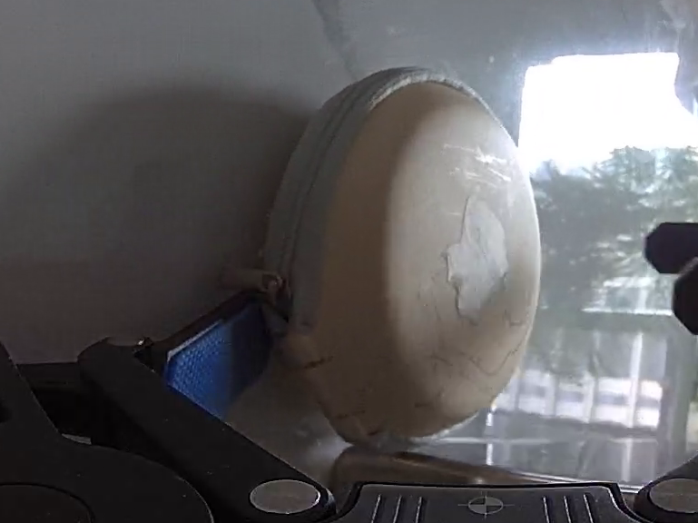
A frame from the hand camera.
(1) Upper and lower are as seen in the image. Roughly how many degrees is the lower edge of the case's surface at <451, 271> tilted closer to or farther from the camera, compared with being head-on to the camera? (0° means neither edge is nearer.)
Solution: Farther from the camera by 4°
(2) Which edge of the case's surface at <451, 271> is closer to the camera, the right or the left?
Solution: The left edge
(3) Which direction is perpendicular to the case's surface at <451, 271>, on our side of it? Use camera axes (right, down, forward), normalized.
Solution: [0.70, 0.04, -0.71]
